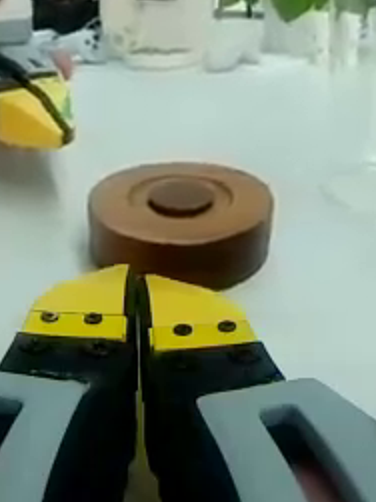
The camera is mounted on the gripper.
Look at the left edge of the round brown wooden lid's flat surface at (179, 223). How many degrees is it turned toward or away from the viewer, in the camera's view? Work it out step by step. Normal (right, down, forward): (0.01, -0.80, -0.60)
Result: 1° away from the viewer.
